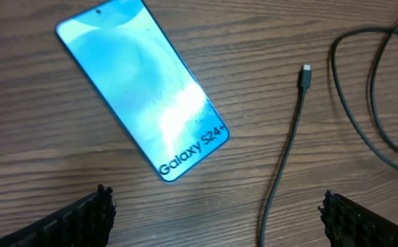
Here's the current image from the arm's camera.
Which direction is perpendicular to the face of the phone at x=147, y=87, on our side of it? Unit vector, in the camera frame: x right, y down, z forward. x=0.21, y=-0.04, z=-0.98
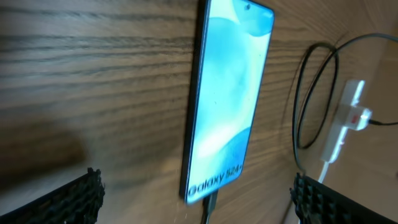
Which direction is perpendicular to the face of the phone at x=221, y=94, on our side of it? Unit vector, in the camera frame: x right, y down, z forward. x=0.65, y=0.30, z=-0.70
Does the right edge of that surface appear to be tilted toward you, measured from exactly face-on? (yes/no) no
